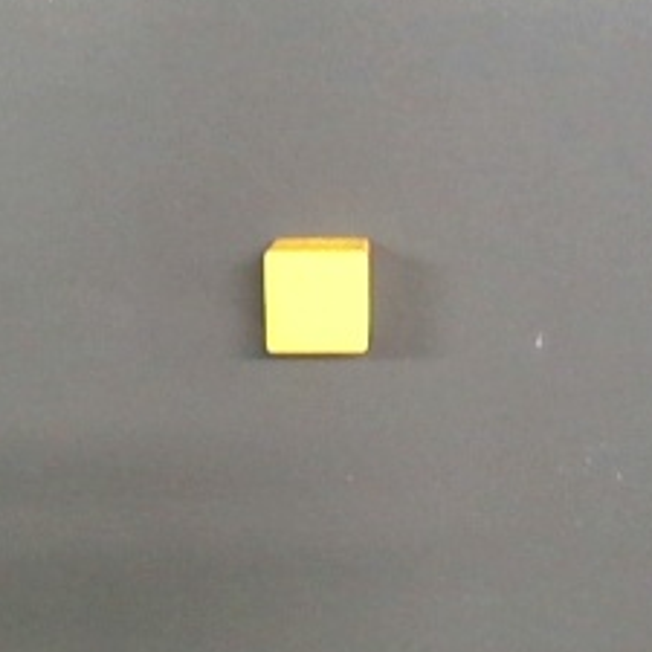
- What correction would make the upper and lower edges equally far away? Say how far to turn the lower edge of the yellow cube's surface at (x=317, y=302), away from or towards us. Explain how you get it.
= Normal (right, down, forward): [0.00, 0.17, -0.99]
Result: Turn it 9° towards us.
